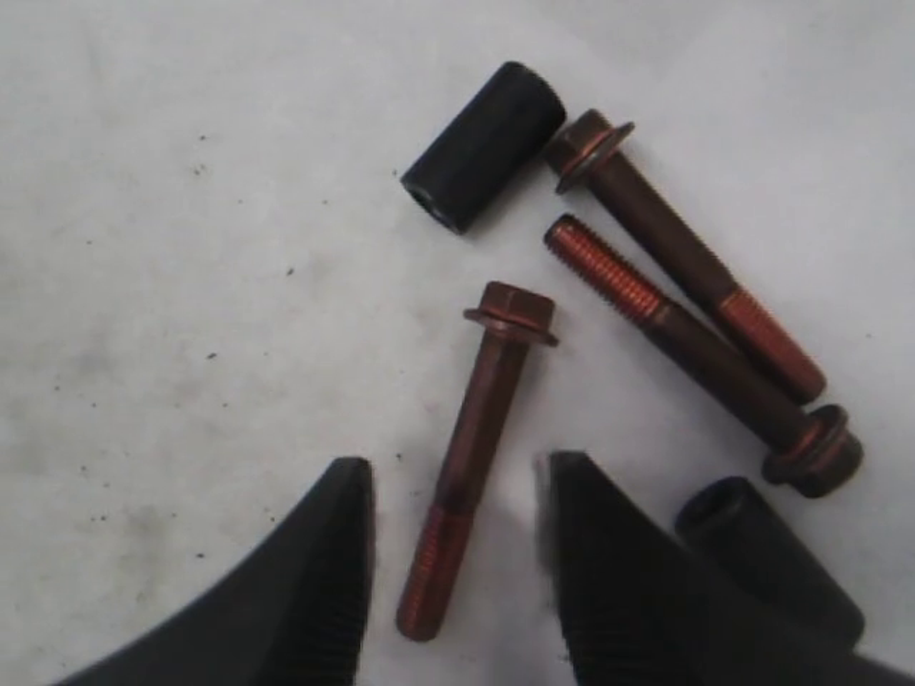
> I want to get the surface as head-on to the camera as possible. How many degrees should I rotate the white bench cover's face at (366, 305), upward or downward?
Turn it downward by 5°
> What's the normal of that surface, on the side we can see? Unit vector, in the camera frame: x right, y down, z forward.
x=-0.02, y=-0.04, z=-1.00
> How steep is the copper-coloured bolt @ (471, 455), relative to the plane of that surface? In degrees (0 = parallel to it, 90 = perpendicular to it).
4°
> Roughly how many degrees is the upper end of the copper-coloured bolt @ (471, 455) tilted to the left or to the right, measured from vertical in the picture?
To the right by 18°
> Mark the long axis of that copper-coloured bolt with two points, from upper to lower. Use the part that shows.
(524, 289) and (413, 640)
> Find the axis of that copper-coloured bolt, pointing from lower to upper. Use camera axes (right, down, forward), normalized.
x=0.30, y=-0.95, z=-0.05
